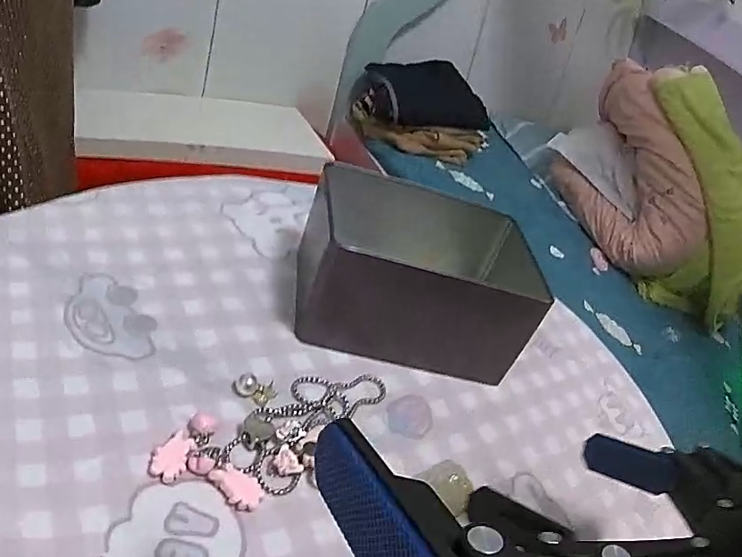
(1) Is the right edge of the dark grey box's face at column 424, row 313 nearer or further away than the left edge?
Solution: Further away
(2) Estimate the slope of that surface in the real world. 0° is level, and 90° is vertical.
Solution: 90 degrees
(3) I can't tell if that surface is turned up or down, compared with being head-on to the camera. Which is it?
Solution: Down
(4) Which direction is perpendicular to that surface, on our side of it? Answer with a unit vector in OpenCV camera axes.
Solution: (0.09, 0.61, -0.78)
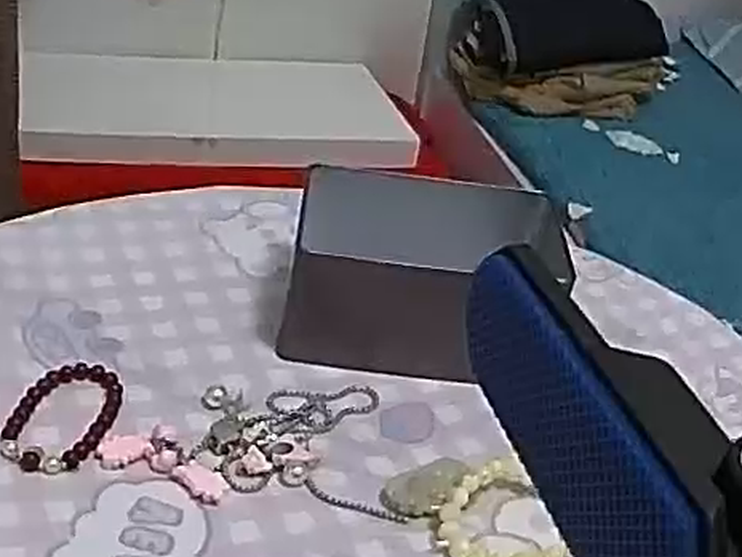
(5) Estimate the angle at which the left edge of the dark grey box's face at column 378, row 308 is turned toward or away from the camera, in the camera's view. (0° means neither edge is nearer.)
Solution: 0 degrees
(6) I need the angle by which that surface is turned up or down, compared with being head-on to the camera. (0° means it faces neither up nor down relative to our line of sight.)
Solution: 35 degrees down
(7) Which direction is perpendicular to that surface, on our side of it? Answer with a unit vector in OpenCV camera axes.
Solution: (-0.01, 0.55, -0.84)
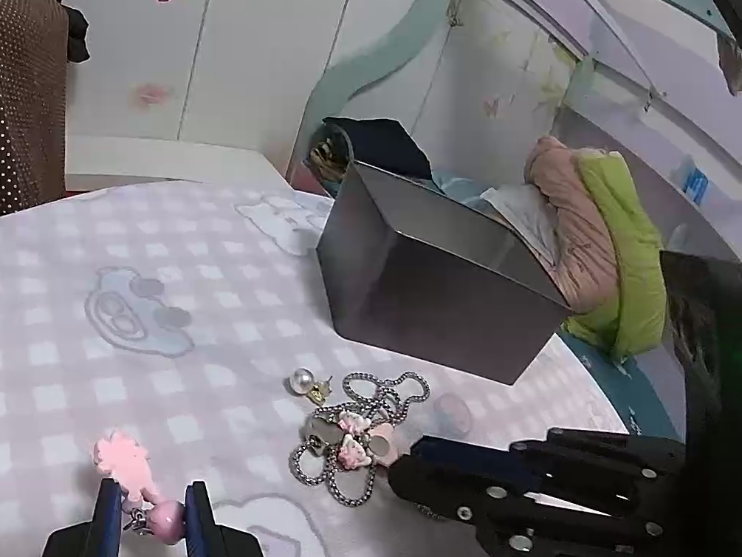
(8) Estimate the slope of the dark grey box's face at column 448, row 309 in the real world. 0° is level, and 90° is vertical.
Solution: 90 degrees
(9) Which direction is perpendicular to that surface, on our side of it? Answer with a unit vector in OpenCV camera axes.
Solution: (0.20, 0.57, -0.80)
